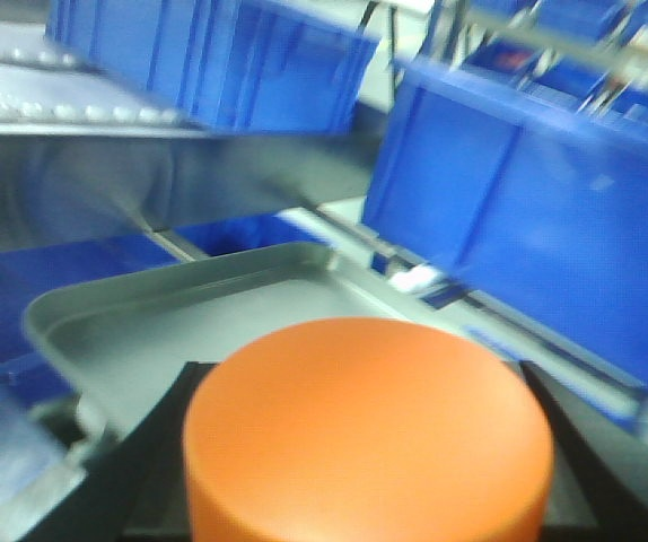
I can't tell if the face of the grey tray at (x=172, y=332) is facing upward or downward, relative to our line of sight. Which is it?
Up

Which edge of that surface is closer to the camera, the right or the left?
Left

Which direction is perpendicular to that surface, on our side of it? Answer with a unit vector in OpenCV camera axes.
x=0.31, y=-0.84, z=-0.44

